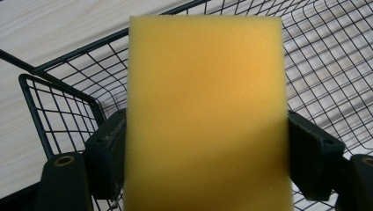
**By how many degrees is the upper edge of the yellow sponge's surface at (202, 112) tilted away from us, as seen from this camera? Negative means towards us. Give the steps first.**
Normal (right, down, forward): (0.03, -0.06, -1.00)
Result: 2

